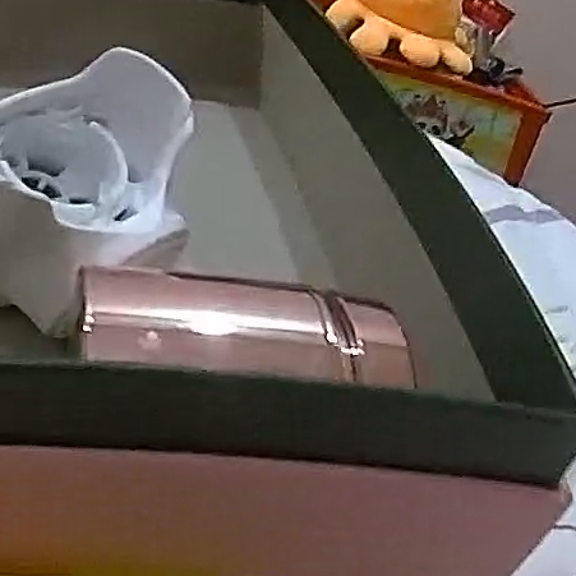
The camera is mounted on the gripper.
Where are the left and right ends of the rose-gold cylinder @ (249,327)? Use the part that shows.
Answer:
(79,307) and (418,358)
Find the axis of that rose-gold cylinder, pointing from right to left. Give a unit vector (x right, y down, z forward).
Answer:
[-0.97, -0.13, -0.21]
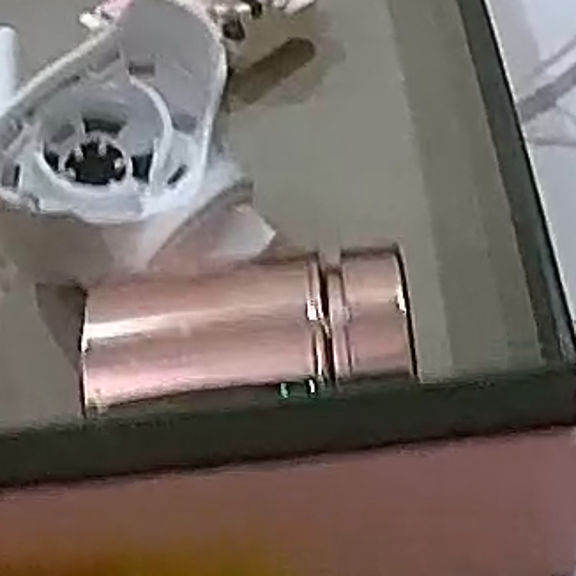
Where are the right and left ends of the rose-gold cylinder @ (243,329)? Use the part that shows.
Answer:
(411,306) and (75,352)
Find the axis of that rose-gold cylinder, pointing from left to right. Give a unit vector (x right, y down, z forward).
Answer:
[0.99, -0.14, -0.10]
